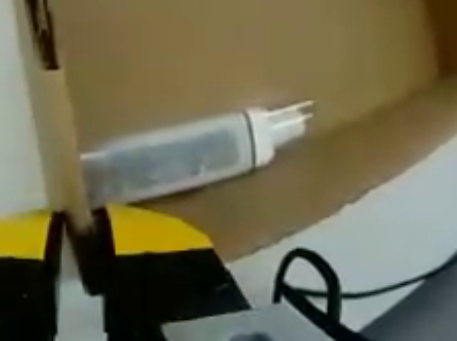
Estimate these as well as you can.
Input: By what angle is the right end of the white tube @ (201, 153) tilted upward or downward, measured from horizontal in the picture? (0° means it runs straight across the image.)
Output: up by 18 degrees
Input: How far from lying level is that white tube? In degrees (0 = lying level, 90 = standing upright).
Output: 3 degrees
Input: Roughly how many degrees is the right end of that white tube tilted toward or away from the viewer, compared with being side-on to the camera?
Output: away by 28 degrees
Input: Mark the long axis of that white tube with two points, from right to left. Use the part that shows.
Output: (314, 112) and (85, 185)
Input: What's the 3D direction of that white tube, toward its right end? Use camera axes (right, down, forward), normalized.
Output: [0.83, -0.29, 0.48]
